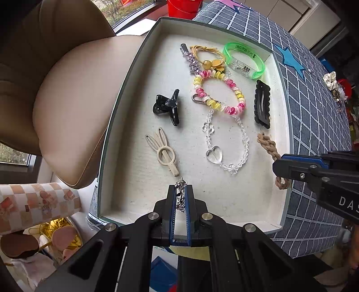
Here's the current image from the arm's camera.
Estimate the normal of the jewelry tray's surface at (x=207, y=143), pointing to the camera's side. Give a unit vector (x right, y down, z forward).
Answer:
(0.09, -0.16, -0.98)
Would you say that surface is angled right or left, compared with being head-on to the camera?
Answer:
Right.
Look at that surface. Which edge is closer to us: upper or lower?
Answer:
The lower edge.
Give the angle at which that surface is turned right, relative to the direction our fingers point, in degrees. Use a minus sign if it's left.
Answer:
5
